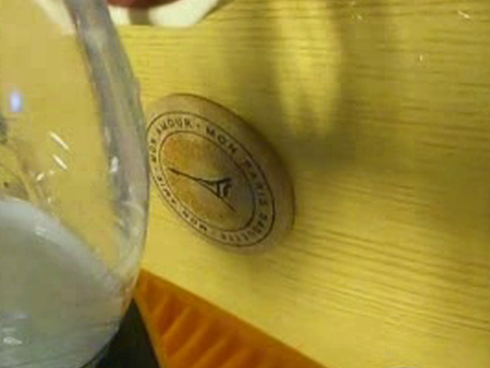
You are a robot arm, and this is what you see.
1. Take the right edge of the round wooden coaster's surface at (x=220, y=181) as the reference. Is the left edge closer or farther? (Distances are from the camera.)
farther
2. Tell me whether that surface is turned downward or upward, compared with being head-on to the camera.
down
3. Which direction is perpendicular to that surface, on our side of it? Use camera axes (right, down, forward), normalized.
[-0.62, 0.49, -0.61]
